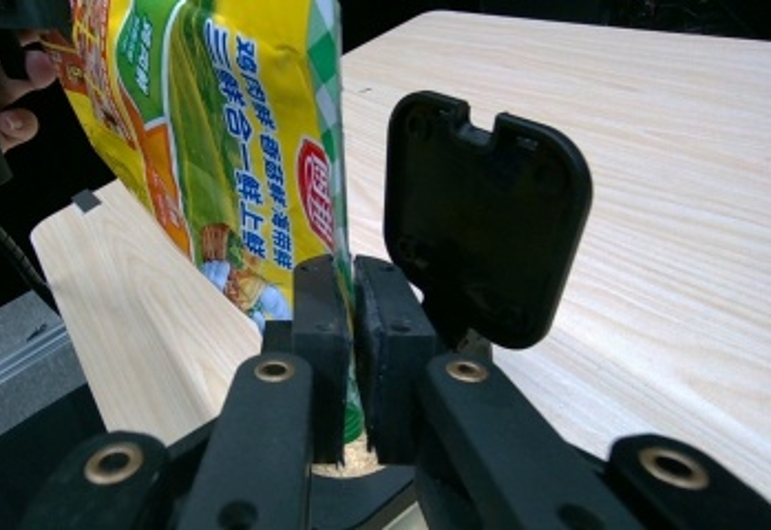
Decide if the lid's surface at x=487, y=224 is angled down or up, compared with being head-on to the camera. Down
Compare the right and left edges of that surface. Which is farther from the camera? Left
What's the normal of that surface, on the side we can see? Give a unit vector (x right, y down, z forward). [-0.80, 0.32, -0.50]
